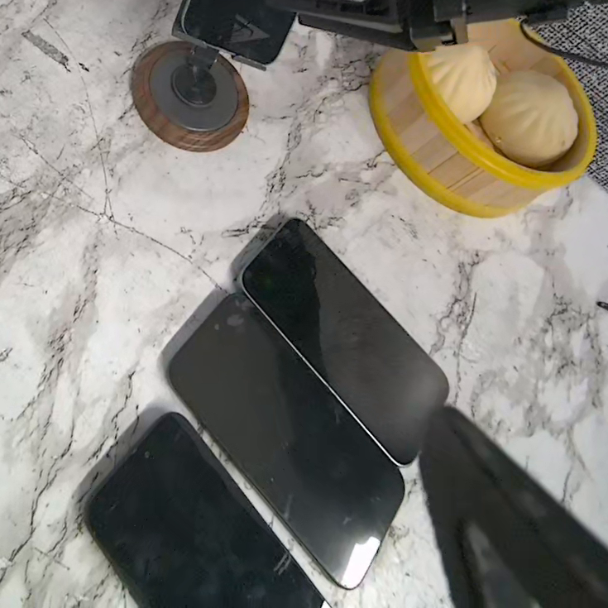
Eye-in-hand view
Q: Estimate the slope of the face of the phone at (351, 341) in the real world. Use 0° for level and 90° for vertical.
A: 2°
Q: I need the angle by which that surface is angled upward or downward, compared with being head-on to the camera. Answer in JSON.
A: {"direction": "up", "degrees": 13}
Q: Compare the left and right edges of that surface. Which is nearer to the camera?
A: left
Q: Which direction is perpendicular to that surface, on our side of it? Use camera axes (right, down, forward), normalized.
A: [0.46, -0.24, -0.85]
